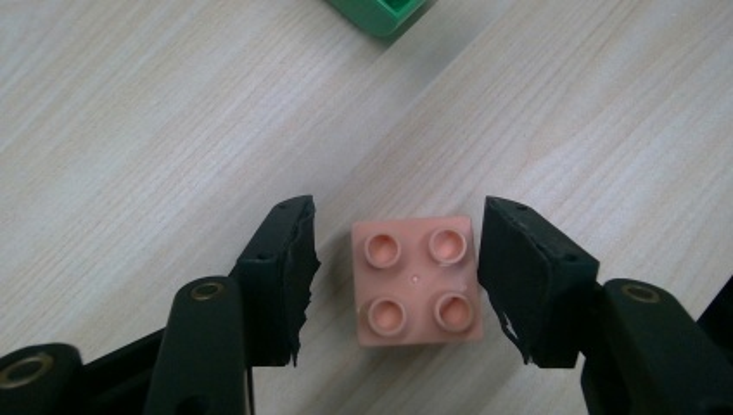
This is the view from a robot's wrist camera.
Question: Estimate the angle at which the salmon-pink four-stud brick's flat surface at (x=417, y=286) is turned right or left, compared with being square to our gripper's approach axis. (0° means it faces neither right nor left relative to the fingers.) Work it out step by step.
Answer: Normal (right, down, forward): x=-0.02, y=-0.24, z=-0.97
Fingers: x=0.00, y=-0.30, z=0.95
Result: 1 deg left

